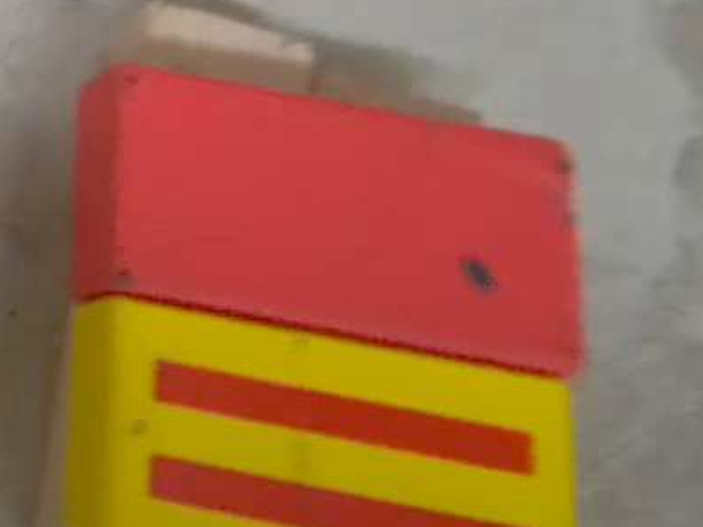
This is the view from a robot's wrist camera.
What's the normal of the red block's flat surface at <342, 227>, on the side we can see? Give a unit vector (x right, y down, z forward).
(0.53, -0.15, -0.84)
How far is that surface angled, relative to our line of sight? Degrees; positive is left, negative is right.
-32
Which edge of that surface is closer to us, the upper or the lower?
lower
